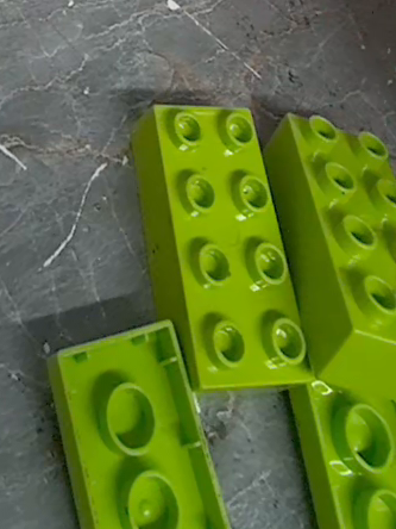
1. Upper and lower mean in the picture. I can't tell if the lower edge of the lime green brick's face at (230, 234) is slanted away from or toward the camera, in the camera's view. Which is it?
Toward the camera
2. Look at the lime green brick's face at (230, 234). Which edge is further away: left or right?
The right edge
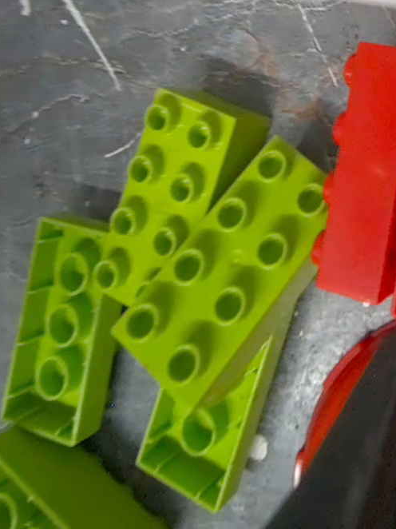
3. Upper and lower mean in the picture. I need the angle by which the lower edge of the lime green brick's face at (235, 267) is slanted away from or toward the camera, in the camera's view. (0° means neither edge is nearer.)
Toward the camera by 5 deg
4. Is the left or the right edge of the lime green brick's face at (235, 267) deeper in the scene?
The left edge
